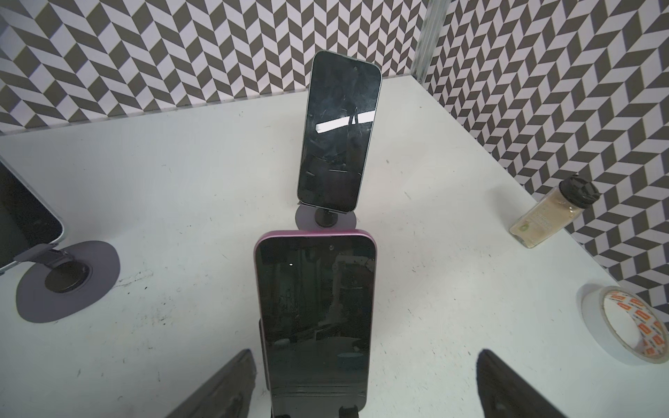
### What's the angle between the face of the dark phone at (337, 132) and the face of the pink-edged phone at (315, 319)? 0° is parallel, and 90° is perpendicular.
6 deg

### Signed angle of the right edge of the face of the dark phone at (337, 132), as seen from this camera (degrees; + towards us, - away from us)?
2

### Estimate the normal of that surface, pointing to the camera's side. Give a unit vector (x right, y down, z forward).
x=-0.05, y=0.27, z=-0.96

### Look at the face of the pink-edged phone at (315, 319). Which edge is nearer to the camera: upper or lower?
Upper

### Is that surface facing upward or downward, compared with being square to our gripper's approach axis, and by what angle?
4 deg up

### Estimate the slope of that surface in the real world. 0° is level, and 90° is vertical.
55 deg

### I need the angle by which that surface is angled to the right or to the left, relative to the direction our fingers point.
7 deg right

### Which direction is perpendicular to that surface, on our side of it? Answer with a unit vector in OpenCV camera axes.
x=0.04, y=0.31, z=-0.95

